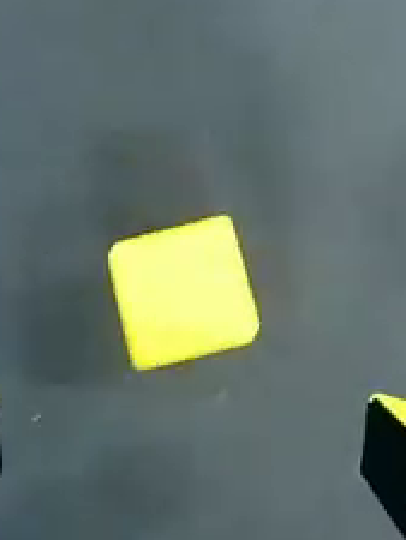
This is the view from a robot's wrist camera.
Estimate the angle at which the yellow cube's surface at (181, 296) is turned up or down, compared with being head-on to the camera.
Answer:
Up by 1°
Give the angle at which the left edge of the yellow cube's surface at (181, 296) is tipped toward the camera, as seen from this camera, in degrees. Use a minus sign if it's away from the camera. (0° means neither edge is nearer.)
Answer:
3
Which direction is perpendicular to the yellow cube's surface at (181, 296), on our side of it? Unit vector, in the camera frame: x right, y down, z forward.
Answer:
(0.09, -0.07, -0.99)
